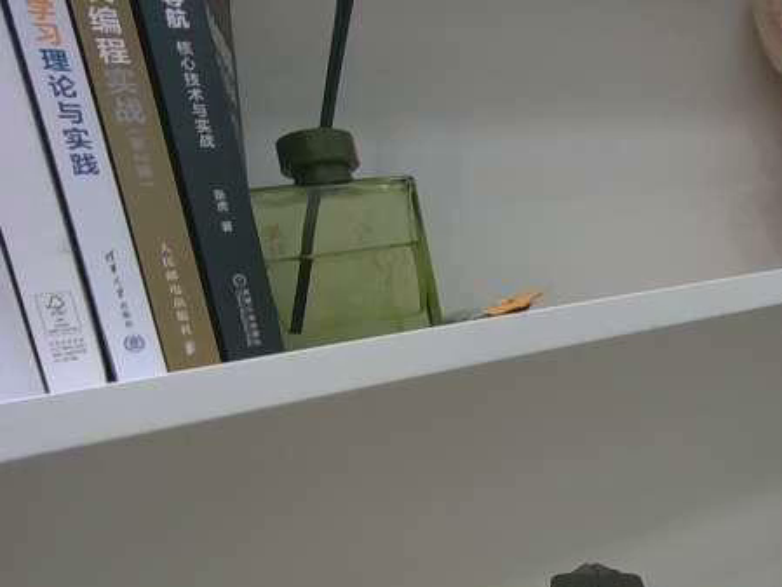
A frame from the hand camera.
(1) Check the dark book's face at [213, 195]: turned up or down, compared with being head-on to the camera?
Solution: up
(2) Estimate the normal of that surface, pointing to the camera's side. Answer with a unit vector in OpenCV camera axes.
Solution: [0.29, -0.15, -0.94]
